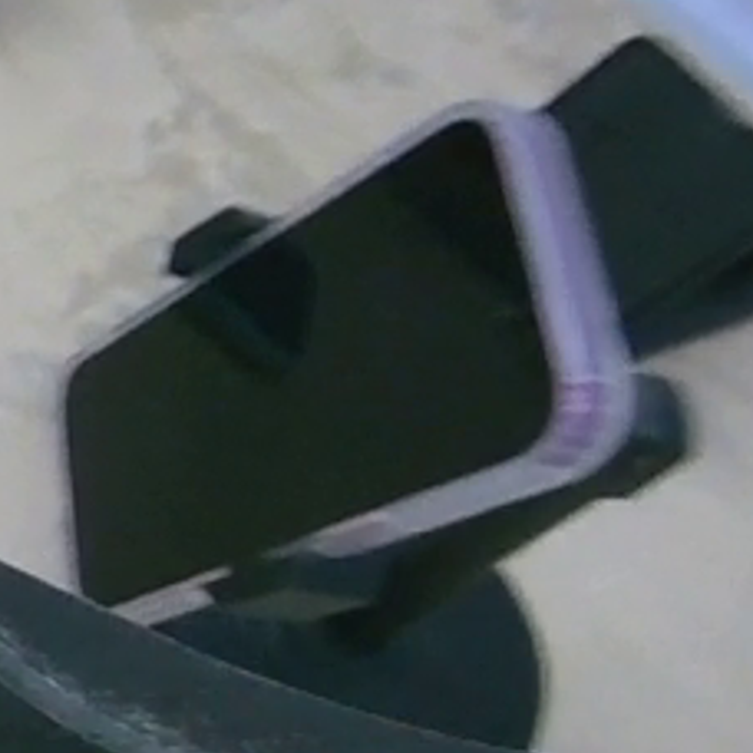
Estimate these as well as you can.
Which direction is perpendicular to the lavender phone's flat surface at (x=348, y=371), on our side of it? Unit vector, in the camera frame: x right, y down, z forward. x=-0.74, y=-0.15, z=-0.65
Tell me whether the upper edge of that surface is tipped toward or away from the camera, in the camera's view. away
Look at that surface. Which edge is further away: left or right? left
